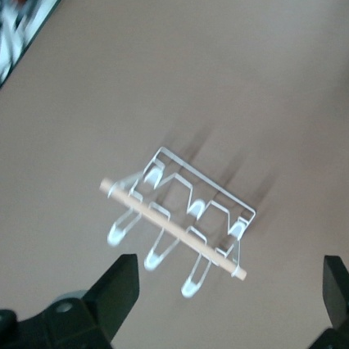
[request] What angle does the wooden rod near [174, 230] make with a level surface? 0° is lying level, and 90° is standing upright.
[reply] 1 degree
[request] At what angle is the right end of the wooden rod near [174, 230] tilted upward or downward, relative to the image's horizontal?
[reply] 33 degrees down
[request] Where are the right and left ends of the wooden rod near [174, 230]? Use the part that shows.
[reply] [245, 276] and [101, 182]
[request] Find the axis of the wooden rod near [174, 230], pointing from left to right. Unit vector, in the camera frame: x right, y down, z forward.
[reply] [0.82, 0.57, -0.09]
